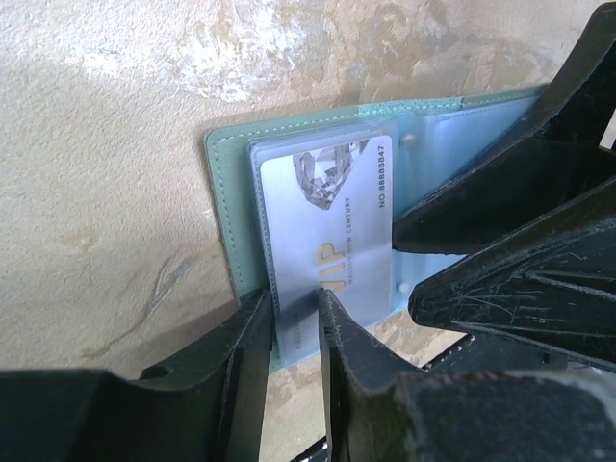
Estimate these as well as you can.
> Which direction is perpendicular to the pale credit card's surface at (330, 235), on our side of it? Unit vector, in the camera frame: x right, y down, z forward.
x=0.43, y=0.34, z=-0.83
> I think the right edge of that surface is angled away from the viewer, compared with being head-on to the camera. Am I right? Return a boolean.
true
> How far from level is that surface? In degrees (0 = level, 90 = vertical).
8°
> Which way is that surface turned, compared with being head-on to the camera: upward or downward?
down
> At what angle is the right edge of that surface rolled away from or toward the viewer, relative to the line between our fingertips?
away by 26°
